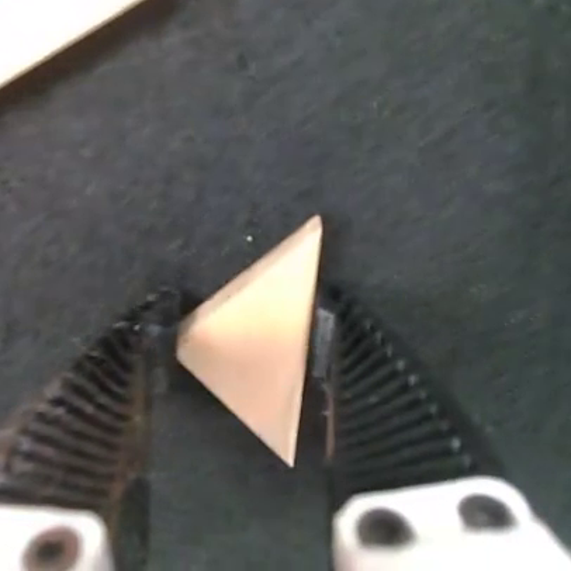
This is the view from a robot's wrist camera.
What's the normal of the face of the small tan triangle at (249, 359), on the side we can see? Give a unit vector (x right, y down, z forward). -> [0.07, 0.39, -0.92]
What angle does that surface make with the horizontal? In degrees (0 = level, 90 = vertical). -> 4°
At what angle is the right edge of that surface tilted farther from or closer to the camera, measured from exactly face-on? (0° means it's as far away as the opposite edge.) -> farther by 1°
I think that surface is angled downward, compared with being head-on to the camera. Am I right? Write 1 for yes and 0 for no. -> 1
